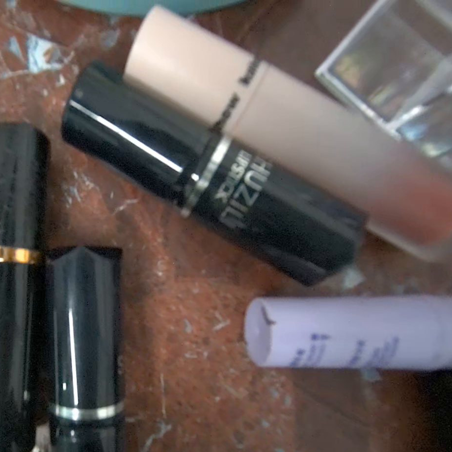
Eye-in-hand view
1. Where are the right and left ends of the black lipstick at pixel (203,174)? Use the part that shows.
(350,262) and (69,96)
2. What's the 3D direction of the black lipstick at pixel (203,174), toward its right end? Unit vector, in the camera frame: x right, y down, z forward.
x=0.84, y=0.52, z=0.15
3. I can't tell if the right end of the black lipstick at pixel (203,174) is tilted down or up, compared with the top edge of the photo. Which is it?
down
